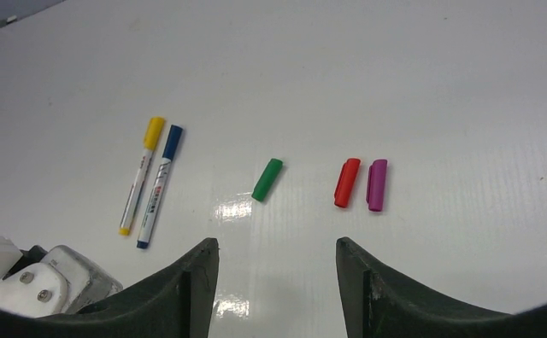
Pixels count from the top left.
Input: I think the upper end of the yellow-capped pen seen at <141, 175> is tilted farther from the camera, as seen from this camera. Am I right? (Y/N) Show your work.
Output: Ends: upper <159, 116>; lower <123, 234>
Axis, lower to upper (right, down, forward): [0.20, -0.93, 0.31]
Result: Y
